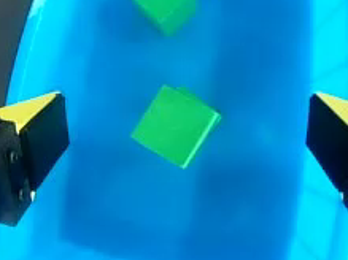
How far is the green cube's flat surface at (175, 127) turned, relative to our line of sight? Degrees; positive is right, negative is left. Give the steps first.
Normal (right, down, forward): [-0.11, -0.01, -0.99]
Result: -6
